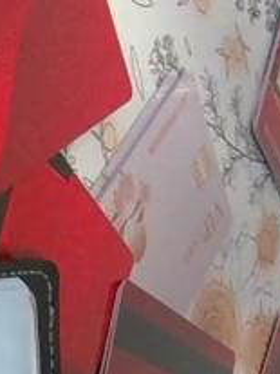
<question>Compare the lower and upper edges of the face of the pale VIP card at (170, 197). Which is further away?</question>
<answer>The upper edge</answer>
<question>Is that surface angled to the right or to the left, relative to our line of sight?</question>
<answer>To the right</answer>
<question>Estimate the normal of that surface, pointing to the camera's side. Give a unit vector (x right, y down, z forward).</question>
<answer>[0.88, -0.09, -0.46]</answer>
